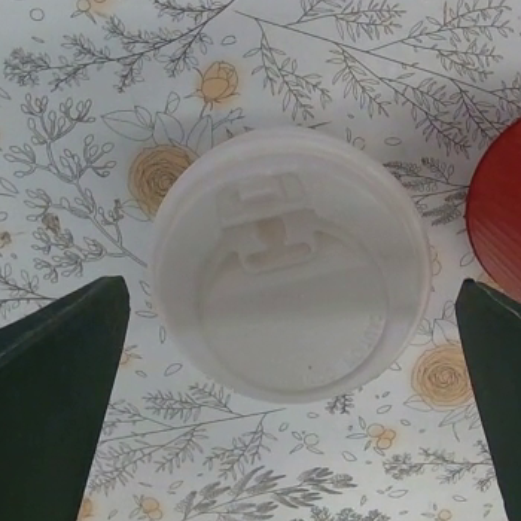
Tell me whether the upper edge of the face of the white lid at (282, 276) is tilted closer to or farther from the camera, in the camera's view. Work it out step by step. Normal (right, down, forward): [-0.08, 0.38, -0.92]
Result: Closer to the camera.
